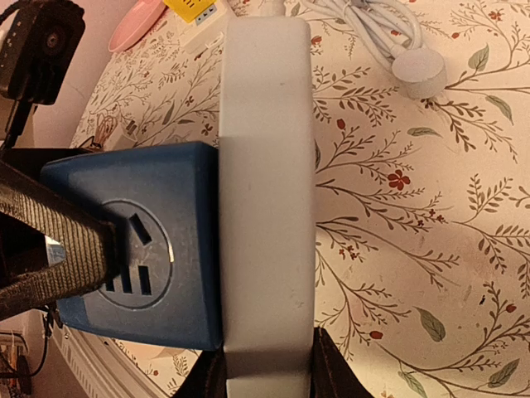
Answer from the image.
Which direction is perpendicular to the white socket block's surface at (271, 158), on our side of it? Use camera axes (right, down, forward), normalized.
x=-0.04, y=-0.03, z=-1.00
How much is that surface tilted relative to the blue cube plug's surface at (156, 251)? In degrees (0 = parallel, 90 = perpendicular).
4°
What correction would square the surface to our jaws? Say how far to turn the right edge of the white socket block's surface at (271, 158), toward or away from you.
turn it away from me by 2°
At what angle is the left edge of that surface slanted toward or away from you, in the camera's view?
away by 1°
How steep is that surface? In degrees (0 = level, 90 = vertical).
32°
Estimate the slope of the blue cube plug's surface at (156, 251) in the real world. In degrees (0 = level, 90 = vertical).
32°
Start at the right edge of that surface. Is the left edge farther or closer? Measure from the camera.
farther
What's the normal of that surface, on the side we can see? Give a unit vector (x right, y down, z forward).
x=-0.08, y=0.04, z=-1.00
